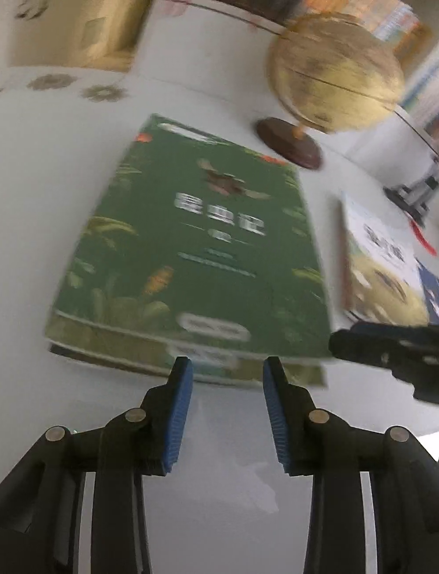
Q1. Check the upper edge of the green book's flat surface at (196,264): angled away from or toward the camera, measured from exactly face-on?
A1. away from the camera

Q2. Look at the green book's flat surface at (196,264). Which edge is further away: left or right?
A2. the right edge

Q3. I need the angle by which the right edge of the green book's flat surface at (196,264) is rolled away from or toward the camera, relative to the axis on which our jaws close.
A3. 21 degrees away from the camera

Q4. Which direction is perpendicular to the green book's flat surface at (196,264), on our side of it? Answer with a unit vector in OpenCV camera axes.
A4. (0.35, -0.47, -0.81)

